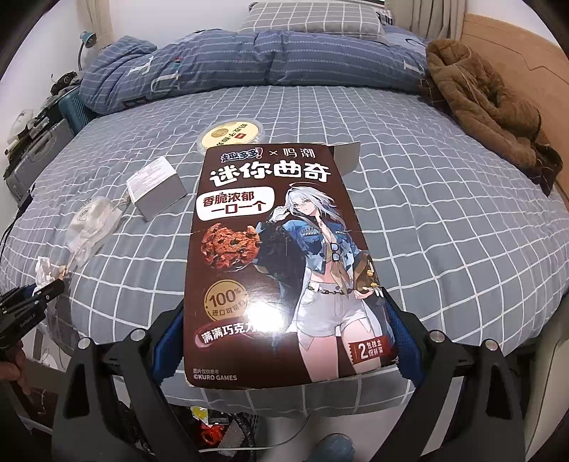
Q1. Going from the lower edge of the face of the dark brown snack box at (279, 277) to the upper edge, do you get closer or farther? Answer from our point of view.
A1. farther

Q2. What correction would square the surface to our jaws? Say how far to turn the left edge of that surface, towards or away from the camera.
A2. turn it 4 degrees away from the camera

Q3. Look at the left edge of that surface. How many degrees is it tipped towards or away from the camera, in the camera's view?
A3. 2 degrees towards

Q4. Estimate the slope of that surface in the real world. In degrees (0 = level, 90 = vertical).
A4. 7 degrees

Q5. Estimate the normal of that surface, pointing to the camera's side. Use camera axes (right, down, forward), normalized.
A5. x=0.05, y=-0.57, z=-0.82

